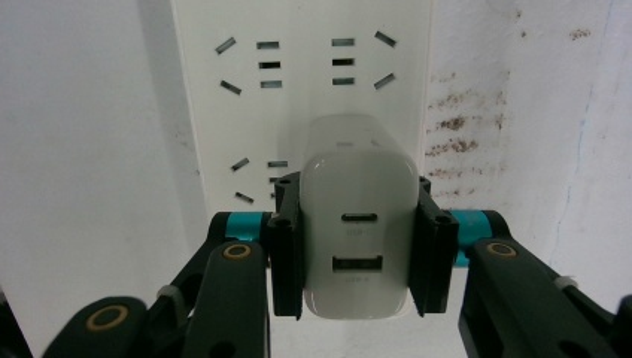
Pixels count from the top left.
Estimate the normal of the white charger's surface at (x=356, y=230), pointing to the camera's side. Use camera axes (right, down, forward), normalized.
(0.04, 0.32, -0.95)
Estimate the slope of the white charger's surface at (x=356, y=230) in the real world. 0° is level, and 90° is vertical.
3 degrees
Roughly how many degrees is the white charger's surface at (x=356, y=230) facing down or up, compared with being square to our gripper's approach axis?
2 degrees down
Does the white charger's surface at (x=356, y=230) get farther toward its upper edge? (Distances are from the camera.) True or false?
false
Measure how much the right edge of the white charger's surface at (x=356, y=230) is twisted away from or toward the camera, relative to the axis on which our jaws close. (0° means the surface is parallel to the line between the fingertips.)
2 degrees away
